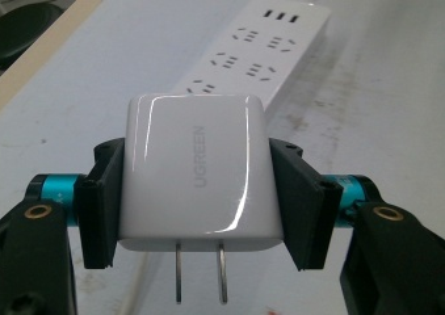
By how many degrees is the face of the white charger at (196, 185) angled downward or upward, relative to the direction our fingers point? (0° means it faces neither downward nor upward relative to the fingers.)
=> Up by 41 deg.
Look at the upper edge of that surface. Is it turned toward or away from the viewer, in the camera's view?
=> Away.
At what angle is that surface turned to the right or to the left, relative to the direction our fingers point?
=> Left by 5 deg.
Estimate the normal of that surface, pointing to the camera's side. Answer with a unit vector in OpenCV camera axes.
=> (0.10, -0.39, -0.92)
